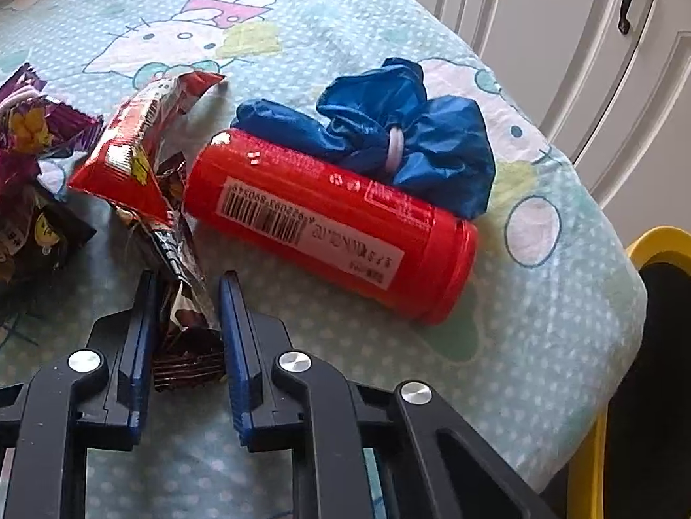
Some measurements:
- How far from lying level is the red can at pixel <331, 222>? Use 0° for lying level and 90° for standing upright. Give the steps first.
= Ends: right <465, 282>; left <194, 162>
Axis, left to right (right, down, forward): [0.91, 0.42, -0.01]
Up: [0.19, -0.45, -0.87]
Result: 0 degrees
